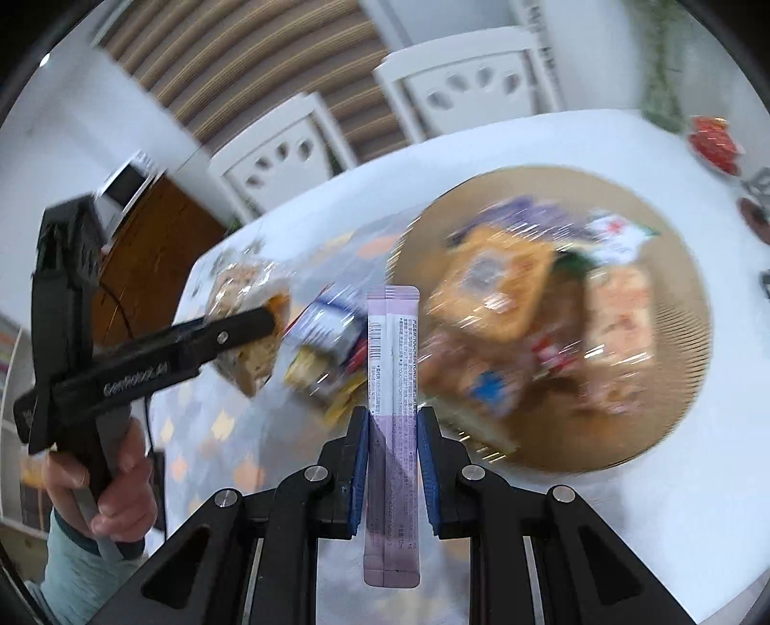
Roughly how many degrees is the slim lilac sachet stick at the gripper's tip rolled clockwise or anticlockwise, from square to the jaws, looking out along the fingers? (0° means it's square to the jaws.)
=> 1 degree clockwise.
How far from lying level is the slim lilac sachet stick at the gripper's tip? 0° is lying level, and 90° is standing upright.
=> 10 degrees.
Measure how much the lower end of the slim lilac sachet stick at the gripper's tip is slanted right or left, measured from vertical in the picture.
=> 1 degree left.
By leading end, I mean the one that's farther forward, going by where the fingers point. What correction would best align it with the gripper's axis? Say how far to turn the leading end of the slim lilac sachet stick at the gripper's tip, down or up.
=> Turn it 60 degrees down.
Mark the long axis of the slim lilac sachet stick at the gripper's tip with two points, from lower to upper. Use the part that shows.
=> (391, 587) and (395, 286)
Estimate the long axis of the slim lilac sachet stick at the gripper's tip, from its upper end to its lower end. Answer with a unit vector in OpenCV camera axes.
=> (-0.01, 0.93, -0.35)
